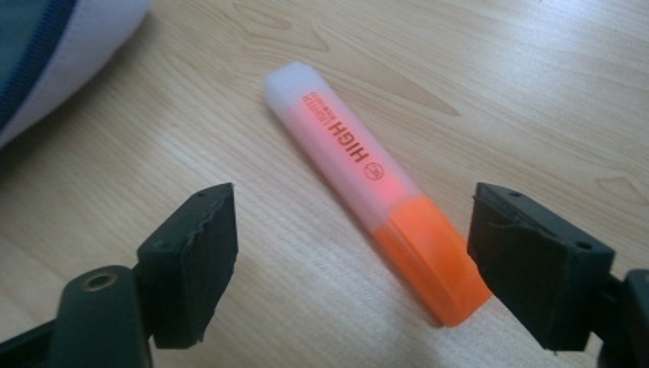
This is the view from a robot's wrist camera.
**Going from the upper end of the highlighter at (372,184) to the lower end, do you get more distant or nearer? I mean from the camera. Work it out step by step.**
Ends: lower (475,312); upper (277,66)
Axis, upper to lower (right, down, forward): (0.57, 0.76, -0.32)
Result: Nearer.

